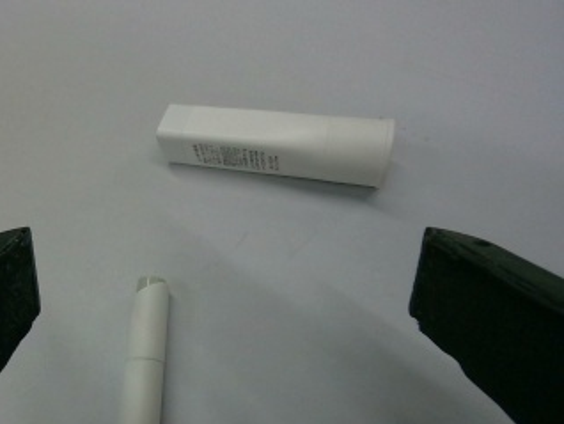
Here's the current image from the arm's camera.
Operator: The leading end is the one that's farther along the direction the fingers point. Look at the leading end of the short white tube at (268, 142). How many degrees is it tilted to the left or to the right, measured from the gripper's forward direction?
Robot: 65 deg left
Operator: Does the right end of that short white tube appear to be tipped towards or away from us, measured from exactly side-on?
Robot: towards
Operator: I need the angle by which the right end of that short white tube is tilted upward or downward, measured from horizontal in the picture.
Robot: 7 deg down
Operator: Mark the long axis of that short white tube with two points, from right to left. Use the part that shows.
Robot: (390, 157) and (157, 129)
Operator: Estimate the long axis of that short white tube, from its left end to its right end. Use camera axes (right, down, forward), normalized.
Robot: (0.97, 0.18, -0.15)
